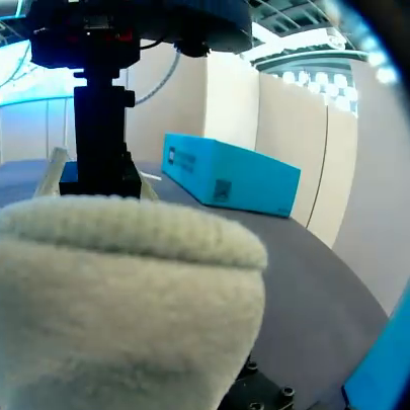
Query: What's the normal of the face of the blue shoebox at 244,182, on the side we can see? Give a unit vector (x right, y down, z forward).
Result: x=0.41, y=0.36, z=-0.83
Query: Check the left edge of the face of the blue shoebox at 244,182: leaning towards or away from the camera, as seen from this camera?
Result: towards
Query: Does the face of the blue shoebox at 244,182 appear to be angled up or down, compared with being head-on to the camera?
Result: down
